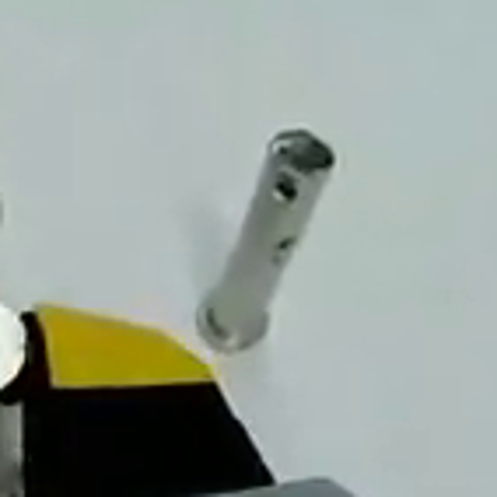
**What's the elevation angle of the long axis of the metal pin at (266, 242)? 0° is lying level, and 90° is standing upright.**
90°

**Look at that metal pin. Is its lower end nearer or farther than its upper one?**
farther

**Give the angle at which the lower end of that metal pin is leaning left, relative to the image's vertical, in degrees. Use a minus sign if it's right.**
23

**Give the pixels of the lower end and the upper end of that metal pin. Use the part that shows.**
(218, 350) and (308, 132)

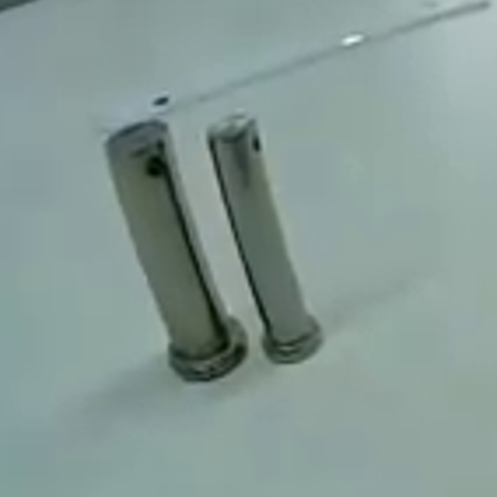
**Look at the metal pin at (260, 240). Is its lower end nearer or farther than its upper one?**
farther

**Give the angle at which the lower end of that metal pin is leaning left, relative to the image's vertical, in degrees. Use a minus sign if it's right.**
-17

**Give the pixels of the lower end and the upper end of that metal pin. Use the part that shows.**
(301, 360) and (229, 117)

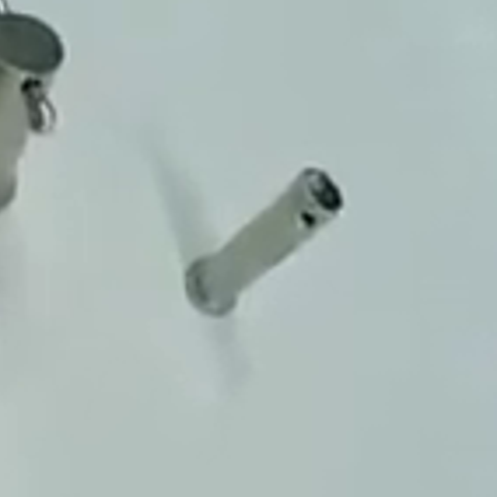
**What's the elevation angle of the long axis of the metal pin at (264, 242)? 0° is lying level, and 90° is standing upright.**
89°

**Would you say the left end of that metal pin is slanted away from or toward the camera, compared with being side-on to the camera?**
away

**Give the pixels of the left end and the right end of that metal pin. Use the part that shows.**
(194, 301) and (332, 182)

